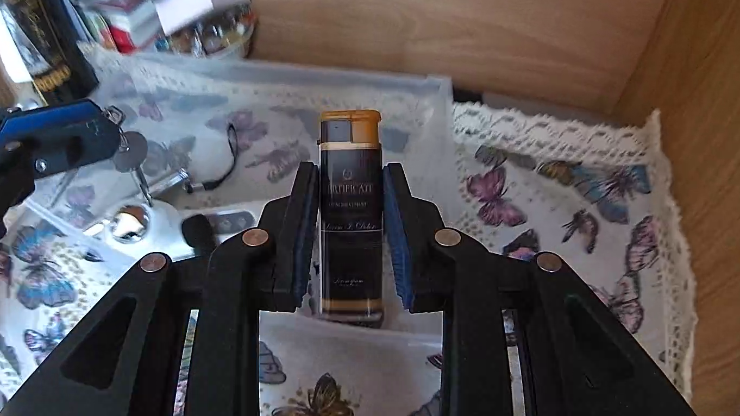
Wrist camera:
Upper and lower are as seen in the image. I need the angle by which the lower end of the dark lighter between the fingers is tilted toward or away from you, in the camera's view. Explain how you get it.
Ends: lower 354,328; upper 351,109
Axis, upper to lower (right, down, forward): (0.02, 1.00, 0.01)
Result: 3° away
